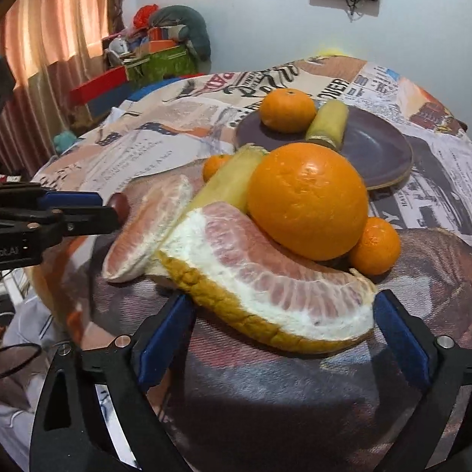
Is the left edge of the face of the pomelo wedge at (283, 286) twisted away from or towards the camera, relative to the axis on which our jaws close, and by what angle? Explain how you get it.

Normal (right, down, forward): (0.17, -0.57, -0.80)
Line between the fingertips: (0.98, 0.00, -0.19)
Result: 19 degrees towards.

